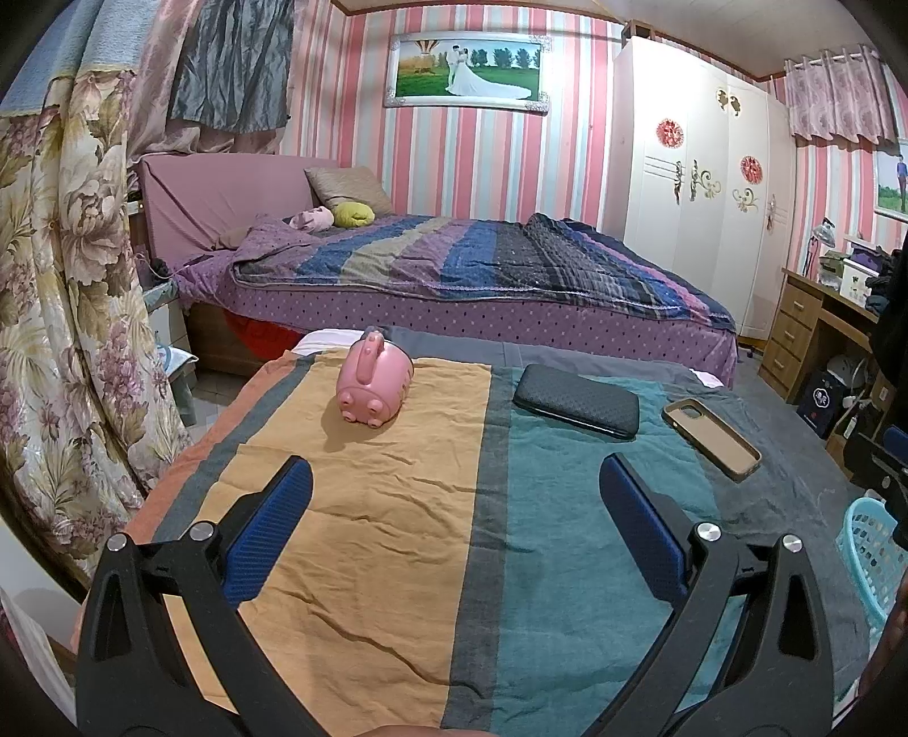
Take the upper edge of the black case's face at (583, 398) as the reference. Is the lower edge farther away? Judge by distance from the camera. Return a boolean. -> False
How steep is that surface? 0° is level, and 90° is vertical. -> 11 degrees.
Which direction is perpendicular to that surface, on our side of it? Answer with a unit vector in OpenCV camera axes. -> x=0.06, y=-0.78, z=-0.63
